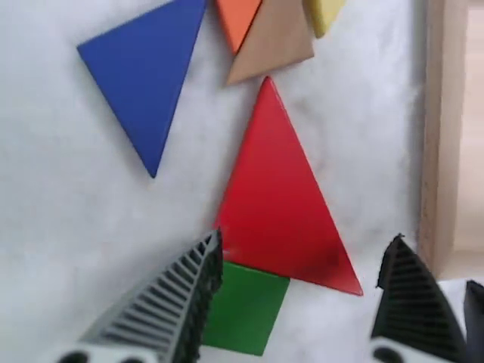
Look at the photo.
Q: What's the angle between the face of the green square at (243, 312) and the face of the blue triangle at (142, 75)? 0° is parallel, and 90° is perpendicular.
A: 3°
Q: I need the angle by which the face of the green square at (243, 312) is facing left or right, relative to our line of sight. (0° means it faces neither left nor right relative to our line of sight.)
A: 14° right
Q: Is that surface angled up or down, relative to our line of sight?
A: down
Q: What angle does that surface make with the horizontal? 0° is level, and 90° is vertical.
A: 4°
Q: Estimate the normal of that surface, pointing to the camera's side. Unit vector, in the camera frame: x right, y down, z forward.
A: [0.20, 0.23, -0.95]
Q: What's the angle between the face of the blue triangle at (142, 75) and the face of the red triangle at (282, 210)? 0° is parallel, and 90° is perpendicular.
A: 1°
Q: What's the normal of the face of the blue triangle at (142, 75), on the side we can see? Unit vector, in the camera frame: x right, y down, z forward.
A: [0.19, 0.18, -0.97]
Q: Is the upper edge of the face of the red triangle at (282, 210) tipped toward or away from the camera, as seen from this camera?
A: toward
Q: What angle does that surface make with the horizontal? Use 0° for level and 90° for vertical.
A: 2°
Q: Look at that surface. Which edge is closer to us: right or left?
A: left
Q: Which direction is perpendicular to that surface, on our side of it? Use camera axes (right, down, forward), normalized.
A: [0.20, 0.19, -0.96]
